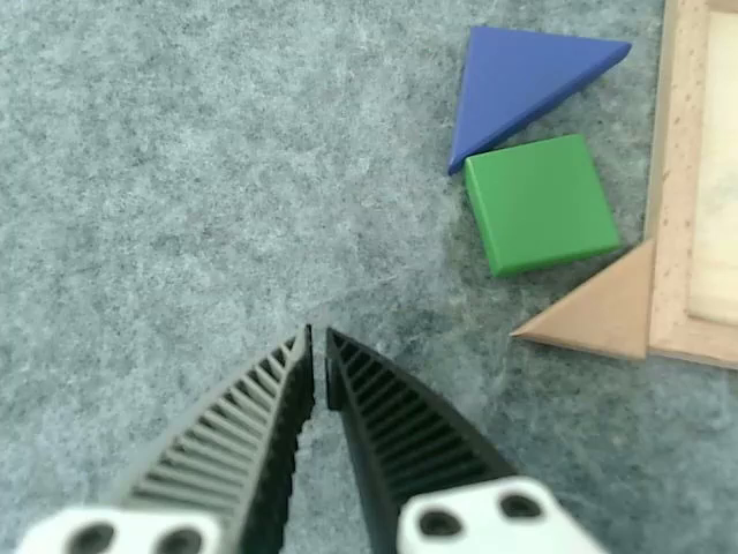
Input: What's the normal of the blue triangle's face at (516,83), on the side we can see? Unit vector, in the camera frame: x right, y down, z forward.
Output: [-0.10, -0.21, -0.97]
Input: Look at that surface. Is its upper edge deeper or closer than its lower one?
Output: deeper
